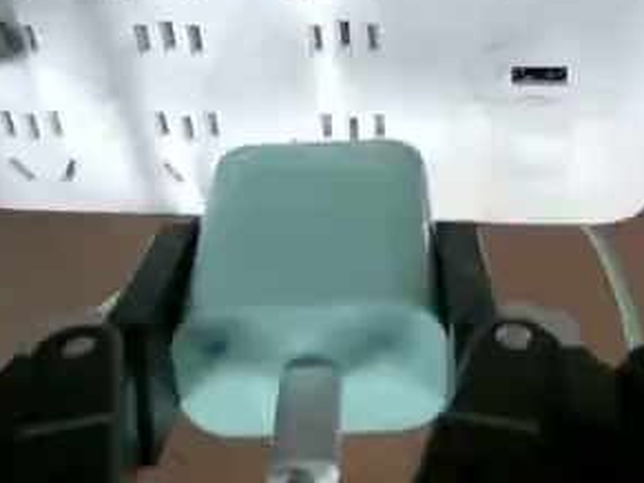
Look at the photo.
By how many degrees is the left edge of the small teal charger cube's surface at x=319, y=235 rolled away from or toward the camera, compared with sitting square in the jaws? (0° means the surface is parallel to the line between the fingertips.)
away from the camera by 1°
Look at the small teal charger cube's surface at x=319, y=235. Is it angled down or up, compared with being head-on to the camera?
up
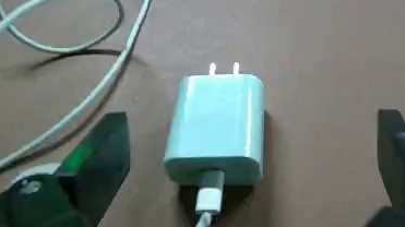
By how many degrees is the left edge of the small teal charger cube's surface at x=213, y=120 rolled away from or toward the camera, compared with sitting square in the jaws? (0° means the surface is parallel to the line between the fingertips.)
away from the camera by 3°
